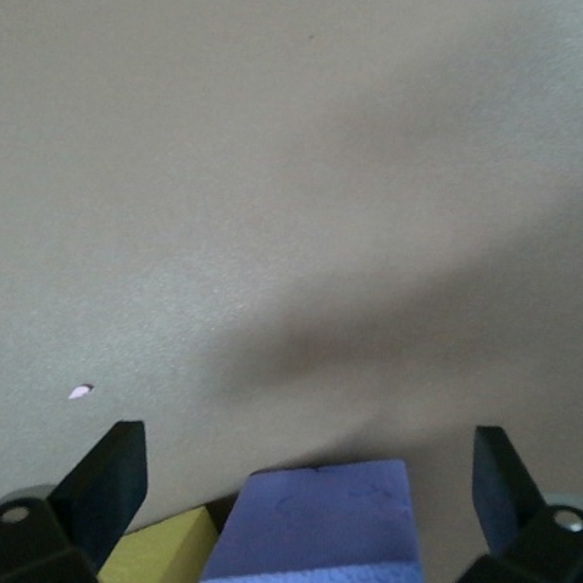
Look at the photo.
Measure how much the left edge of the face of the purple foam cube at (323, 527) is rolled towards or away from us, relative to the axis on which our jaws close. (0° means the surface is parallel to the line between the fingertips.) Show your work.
Normal (right, down, forward): (-0.14, -0.98, -0.13)
Line between the fingertips: (0.99, -0.01, -0.10)
Result: 6° away from us
